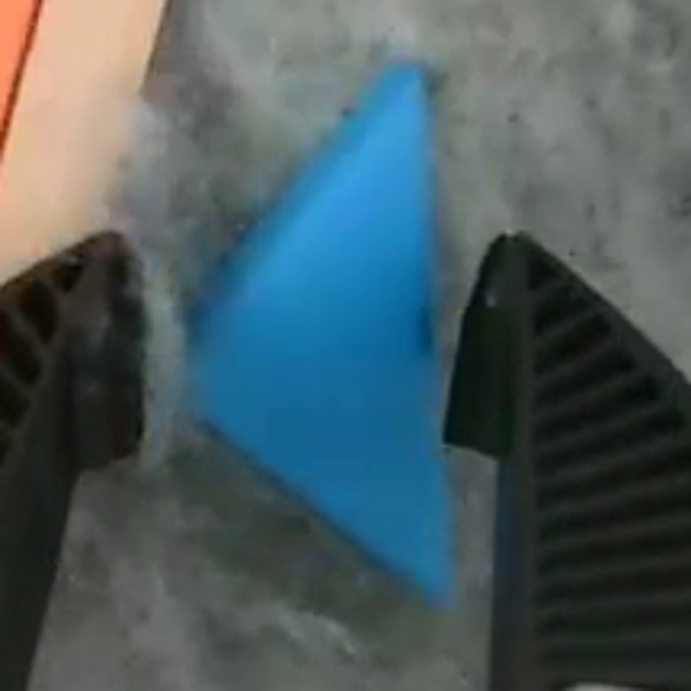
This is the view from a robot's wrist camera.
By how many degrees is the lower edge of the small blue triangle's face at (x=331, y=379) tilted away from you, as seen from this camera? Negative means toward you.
17
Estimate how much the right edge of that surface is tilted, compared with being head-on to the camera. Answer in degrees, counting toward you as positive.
-15
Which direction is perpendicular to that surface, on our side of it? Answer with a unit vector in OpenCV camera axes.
x=0.26, y=0.26, z=-0.93
